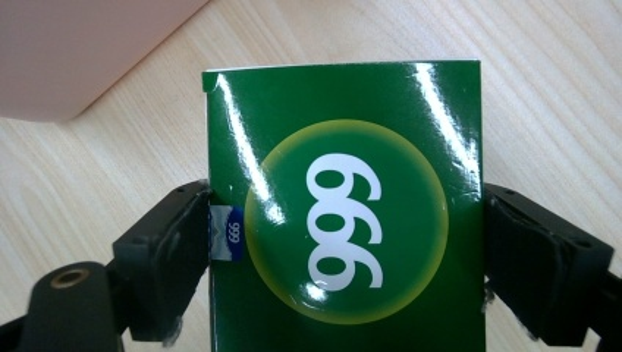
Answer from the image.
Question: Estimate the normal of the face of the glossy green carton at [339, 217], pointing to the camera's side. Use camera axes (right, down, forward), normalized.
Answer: [-0.03, 0.05, -1.00]

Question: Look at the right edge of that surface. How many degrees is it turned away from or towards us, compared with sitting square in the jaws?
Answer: Towards by 2°.

